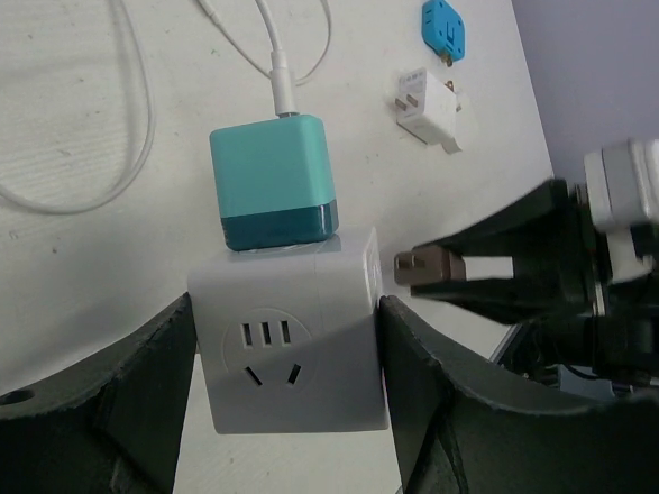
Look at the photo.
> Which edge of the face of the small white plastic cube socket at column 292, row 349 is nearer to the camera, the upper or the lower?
The upper edge.
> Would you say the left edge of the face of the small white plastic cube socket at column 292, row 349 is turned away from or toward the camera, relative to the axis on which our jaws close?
Away.
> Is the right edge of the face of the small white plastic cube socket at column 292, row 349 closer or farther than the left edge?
Closer.
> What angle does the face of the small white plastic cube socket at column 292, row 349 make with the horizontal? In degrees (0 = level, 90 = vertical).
53 deg.
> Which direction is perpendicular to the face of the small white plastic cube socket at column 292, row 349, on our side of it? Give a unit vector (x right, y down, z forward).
(-0.11, 0.15, -0.98)
